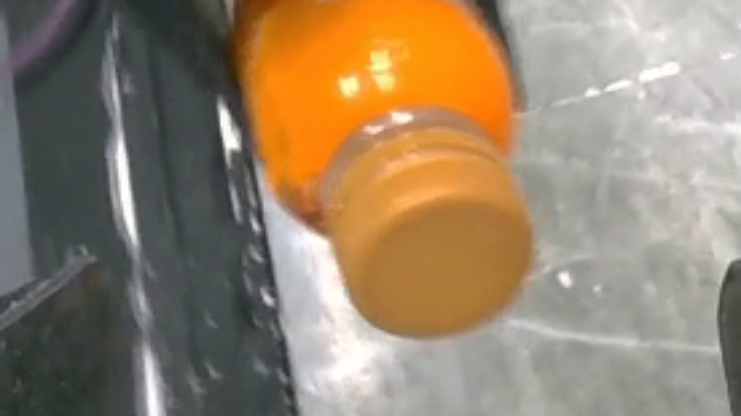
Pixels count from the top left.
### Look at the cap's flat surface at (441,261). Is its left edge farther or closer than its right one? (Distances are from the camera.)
Closer.

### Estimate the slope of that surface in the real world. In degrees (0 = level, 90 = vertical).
56 degrees.

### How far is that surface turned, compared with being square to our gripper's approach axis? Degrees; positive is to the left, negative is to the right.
-20

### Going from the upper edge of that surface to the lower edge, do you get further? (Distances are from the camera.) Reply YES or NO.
YES

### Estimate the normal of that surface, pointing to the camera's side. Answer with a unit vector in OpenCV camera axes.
(0.25, 0.53, -0.81)

